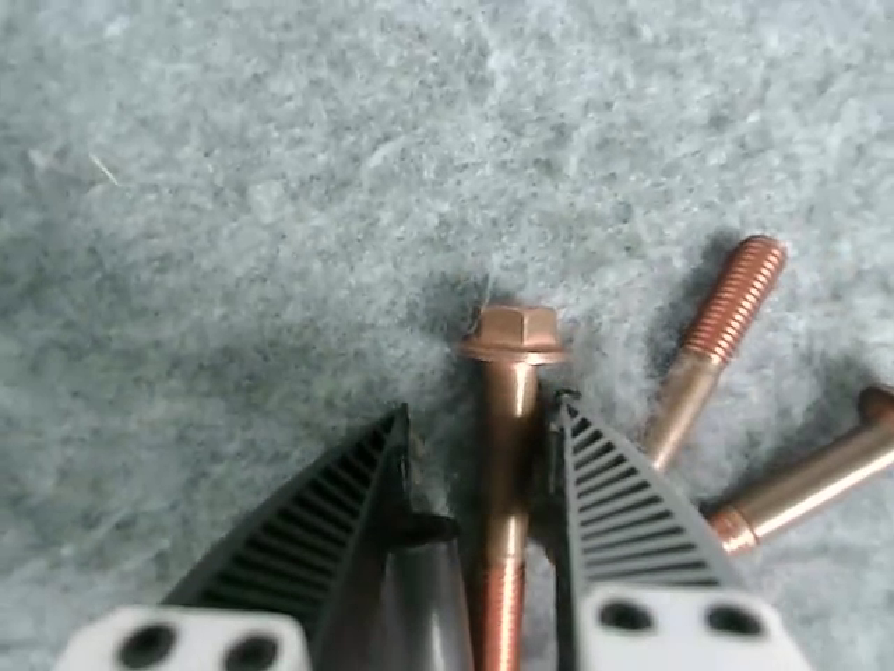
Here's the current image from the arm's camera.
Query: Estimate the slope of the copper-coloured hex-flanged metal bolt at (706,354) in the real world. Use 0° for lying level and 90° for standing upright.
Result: 5 degrees.
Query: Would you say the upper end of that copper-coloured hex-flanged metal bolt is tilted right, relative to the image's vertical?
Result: Yep.
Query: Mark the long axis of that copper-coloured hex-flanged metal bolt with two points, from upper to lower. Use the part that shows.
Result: (769,237) and (647,463)
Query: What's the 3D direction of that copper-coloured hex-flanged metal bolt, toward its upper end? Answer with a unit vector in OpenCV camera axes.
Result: (0.44, -0.89, -0.09)
